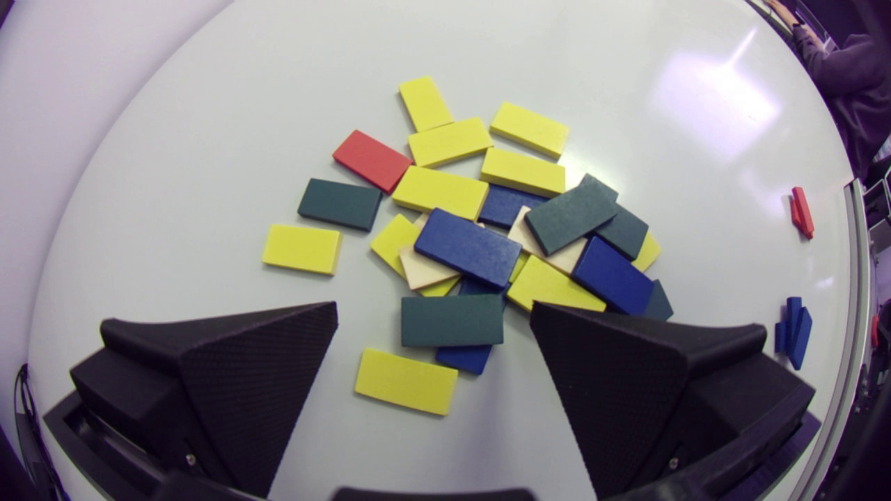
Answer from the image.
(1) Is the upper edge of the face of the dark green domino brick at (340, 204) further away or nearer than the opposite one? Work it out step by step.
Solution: Normal (right, down, forward): [-0.03, -0.27, -0.96]
Result: Further away.
